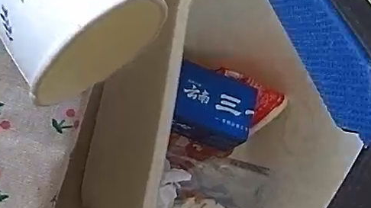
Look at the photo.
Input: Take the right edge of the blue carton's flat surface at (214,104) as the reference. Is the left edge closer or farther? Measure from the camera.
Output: closer
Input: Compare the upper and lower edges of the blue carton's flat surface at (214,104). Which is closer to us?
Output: lower
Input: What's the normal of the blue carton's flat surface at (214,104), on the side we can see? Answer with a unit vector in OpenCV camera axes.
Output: [0.45, -0.14, -0.88]
